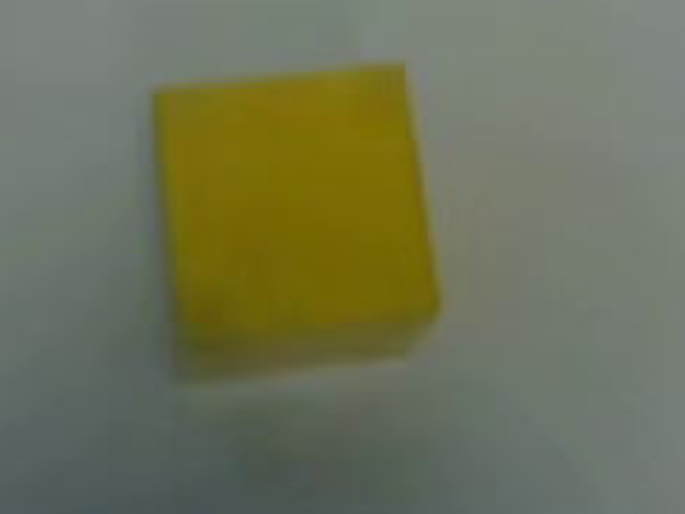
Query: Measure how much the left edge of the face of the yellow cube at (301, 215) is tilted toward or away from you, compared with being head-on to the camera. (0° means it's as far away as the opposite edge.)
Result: Toward by 1 degree
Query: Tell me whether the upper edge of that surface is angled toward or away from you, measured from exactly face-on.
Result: Away
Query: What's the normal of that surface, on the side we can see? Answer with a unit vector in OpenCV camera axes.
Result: (0.04, -0.27, -0.96)
